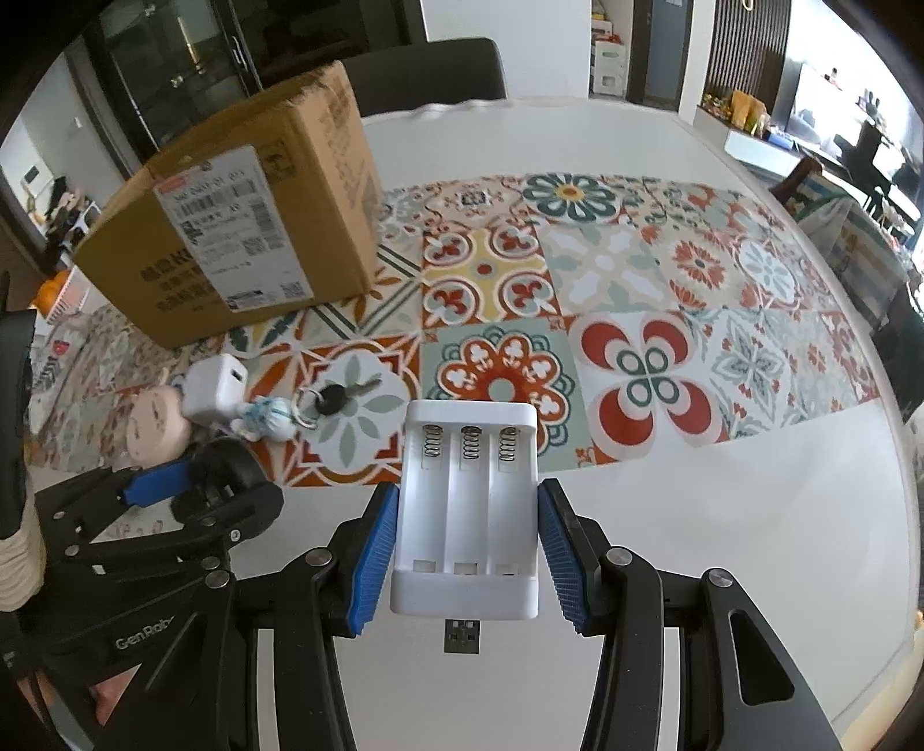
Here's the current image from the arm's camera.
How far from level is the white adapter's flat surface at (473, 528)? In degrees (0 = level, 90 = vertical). 6°
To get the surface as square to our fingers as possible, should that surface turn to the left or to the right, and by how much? turn it 1° right
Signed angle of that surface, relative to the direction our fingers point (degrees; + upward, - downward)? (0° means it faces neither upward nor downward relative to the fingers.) 37
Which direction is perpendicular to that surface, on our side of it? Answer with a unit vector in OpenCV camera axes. [-0.02, -0.43, -0.90]
